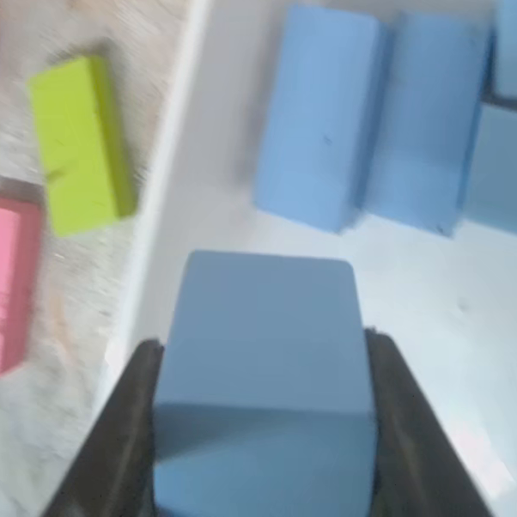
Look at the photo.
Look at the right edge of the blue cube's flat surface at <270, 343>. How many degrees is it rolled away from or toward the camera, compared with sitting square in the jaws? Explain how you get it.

Normal (right, down, forward): x=0.03, y=-0.79, z=-0.61
Line between the fingertips: x=1.00, y=0.01, z=0.00
Result: 1 deg away

